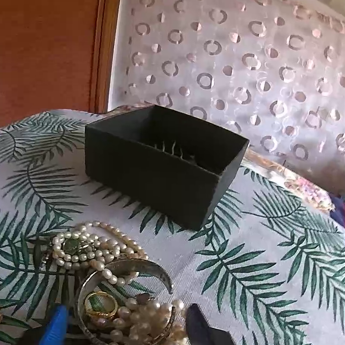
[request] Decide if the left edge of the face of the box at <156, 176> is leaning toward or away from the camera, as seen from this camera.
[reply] away
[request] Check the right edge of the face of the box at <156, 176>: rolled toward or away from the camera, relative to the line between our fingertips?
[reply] toward
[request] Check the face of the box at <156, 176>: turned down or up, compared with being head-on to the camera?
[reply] down
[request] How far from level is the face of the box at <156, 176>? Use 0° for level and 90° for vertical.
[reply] 90 deg
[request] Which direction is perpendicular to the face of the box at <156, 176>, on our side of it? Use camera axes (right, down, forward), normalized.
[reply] (-0.45, 0.37, -0.82)
